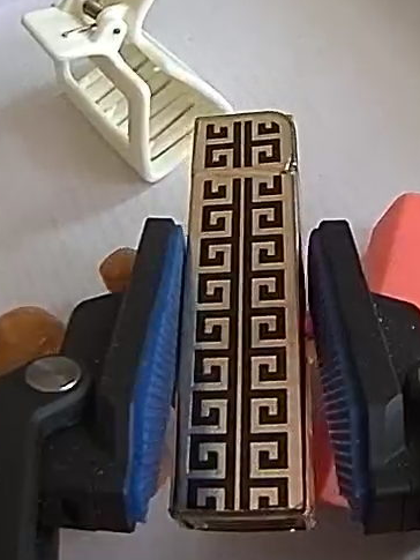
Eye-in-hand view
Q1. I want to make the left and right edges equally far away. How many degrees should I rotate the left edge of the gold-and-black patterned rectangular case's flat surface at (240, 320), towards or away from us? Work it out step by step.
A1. Normal (right, down, forward): (-0.05, -0.48, -0.88)
Result: turn it 1° towards us

